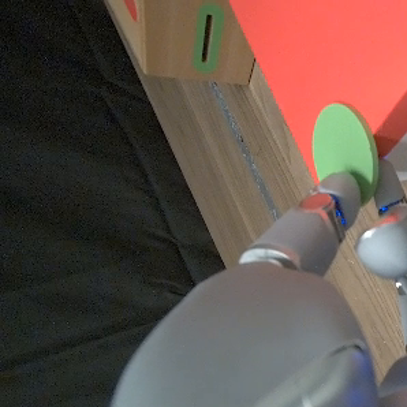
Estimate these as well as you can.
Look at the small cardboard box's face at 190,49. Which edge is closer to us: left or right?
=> left
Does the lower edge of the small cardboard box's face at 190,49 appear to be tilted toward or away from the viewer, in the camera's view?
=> away
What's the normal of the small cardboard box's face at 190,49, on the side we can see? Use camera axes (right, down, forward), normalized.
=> (0.24, 0.83, -0.51)
